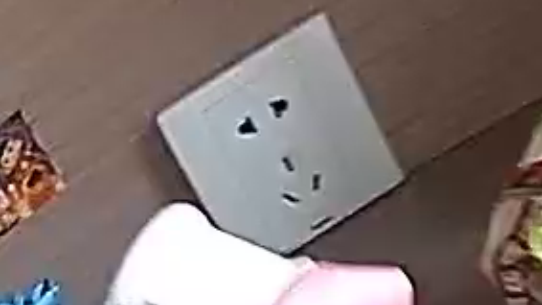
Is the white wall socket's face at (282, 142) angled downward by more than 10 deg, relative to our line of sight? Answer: yep
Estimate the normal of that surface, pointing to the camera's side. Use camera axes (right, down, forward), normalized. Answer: [0.01, 0.32, -0.95]
